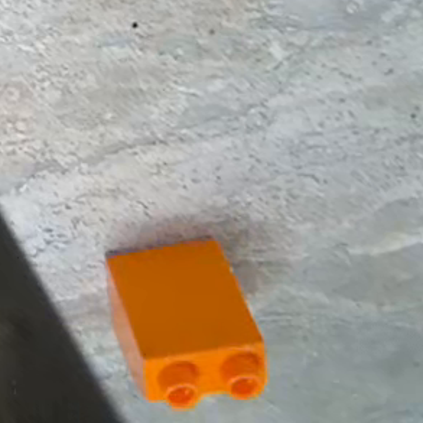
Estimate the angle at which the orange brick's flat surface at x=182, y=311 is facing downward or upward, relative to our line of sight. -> up by 30 deg
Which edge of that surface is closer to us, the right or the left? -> left
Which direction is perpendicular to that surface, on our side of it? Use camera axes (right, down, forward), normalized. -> [0.13, -0.55, -0.82]
